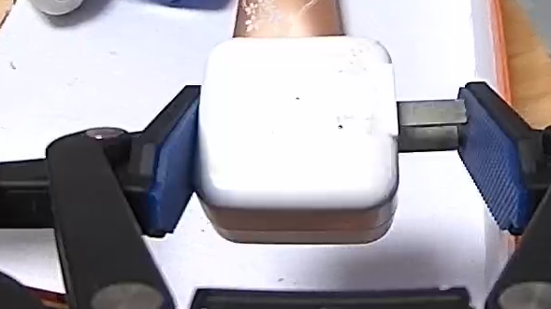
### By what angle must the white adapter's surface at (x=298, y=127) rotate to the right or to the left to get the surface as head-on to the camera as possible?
turn it to the right by 2°

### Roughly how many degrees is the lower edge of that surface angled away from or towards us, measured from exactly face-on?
towards us by 27°

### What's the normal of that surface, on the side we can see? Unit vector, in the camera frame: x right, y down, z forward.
[-0.07, -0.42, -0.91]

